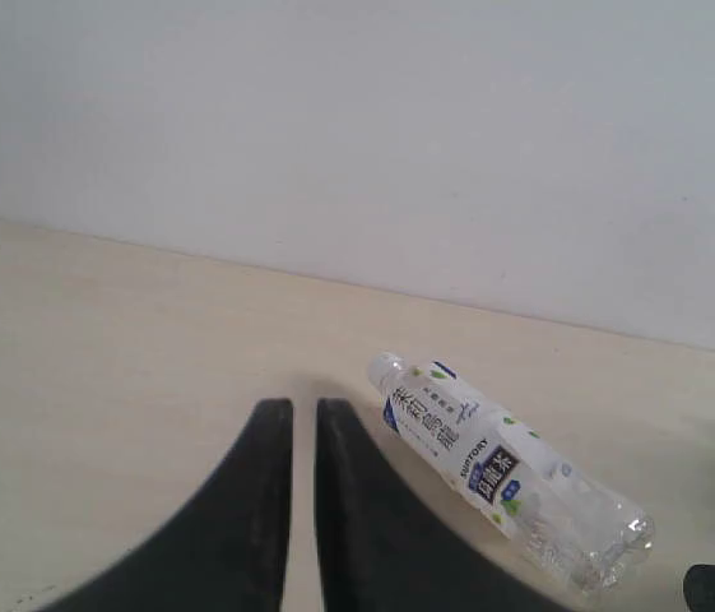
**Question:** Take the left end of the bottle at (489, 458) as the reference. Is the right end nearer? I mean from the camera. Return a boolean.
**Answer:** true

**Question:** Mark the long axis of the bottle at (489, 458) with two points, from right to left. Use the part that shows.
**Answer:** (626, 582) and (376, 356)

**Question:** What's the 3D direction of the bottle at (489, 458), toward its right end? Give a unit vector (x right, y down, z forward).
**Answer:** (0.58, 0.49, -0.65)

